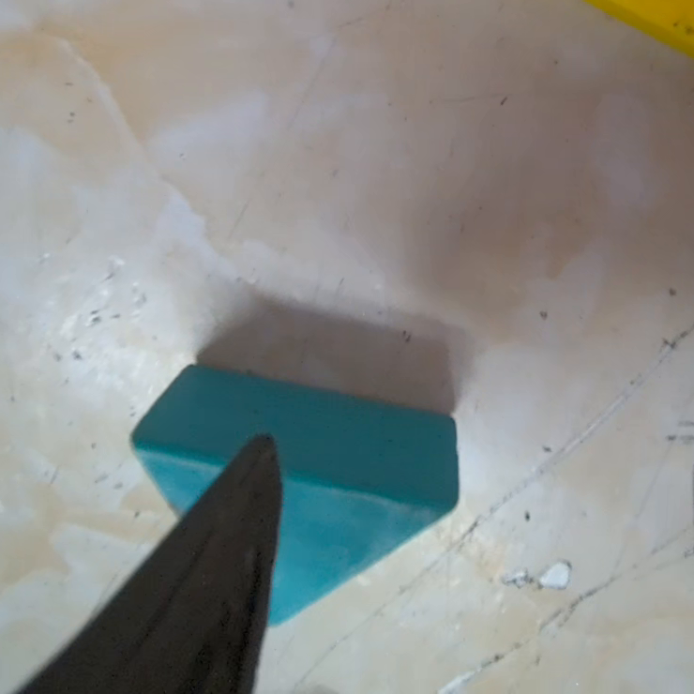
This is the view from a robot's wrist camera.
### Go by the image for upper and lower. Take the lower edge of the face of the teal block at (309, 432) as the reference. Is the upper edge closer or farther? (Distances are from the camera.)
farther

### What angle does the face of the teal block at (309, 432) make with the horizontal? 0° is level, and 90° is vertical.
75°

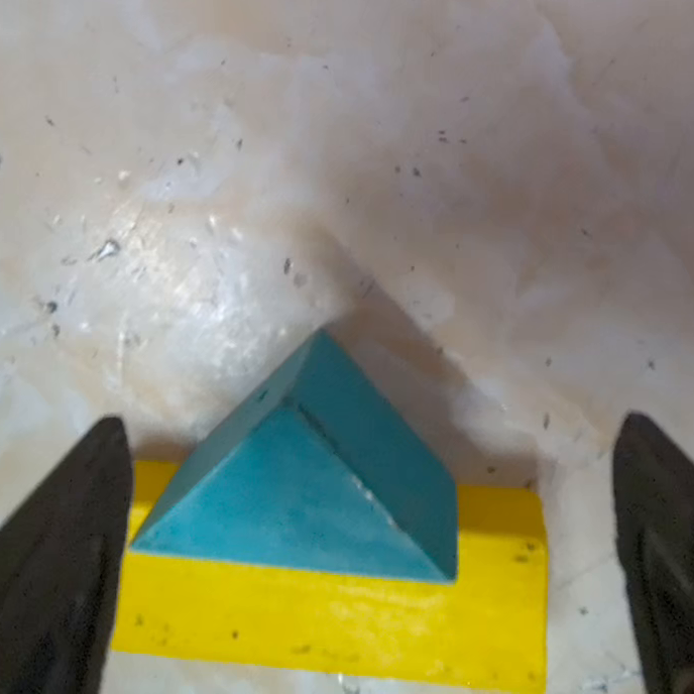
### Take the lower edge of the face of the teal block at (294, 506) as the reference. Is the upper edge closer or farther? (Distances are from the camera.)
closer

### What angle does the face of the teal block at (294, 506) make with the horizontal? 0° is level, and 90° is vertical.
4°

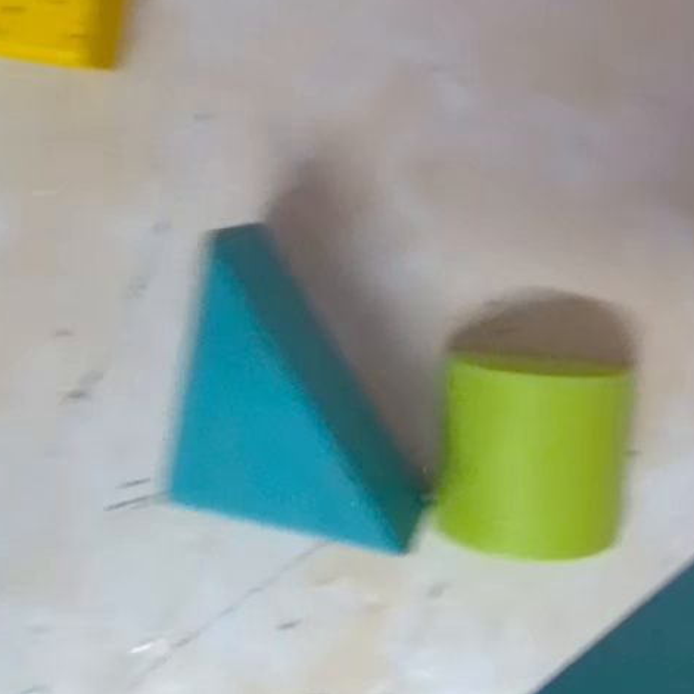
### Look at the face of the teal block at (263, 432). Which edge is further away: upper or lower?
lower

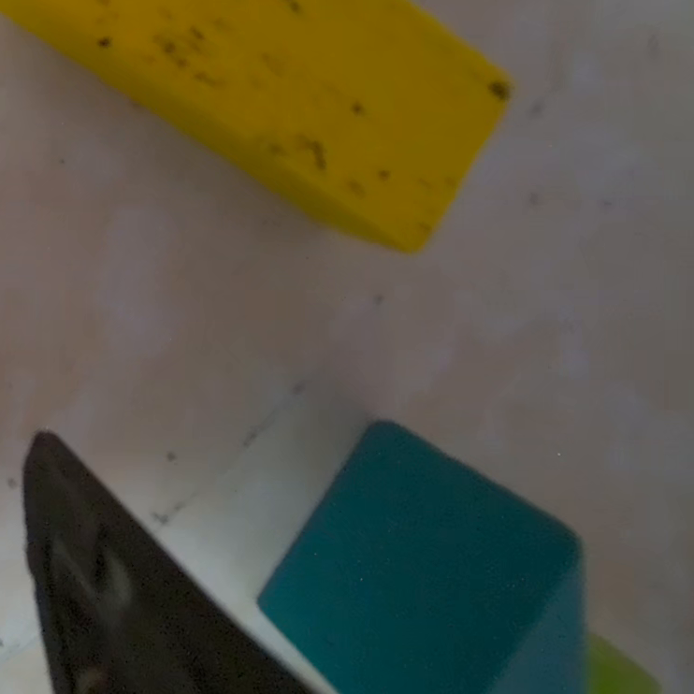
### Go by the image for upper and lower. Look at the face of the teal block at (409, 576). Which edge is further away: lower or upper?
upper

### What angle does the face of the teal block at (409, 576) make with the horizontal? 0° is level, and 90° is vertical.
87°

